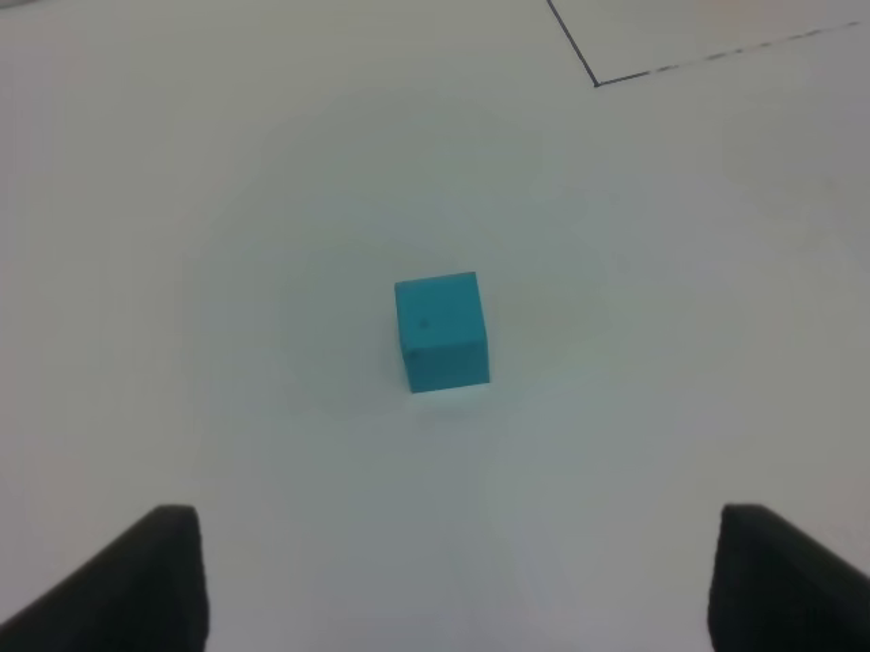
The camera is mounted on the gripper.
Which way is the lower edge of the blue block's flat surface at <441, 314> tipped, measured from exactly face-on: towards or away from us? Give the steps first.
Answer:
Normal (right, down, forward): x=-0.07, y=-0.54, z=-0.84
Result: Towards.
